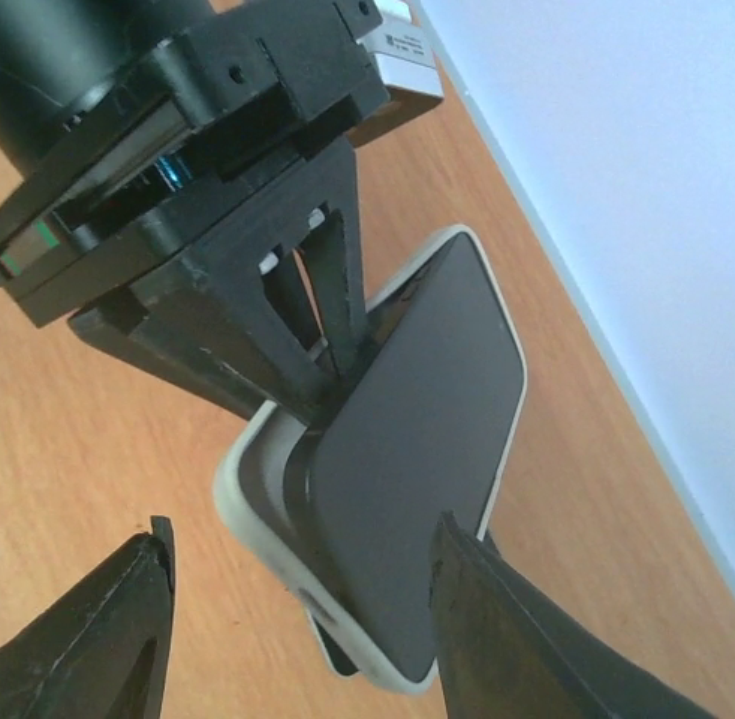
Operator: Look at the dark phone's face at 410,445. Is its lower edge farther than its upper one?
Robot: No.
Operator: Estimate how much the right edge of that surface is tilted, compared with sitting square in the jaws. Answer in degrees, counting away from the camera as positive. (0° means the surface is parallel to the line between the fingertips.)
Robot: 49
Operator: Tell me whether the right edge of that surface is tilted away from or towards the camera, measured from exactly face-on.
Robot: Away from the camera.
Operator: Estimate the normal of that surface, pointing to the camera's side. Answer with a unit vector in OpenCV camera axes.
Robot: x=0.82, y=-0.22, z=-0.54
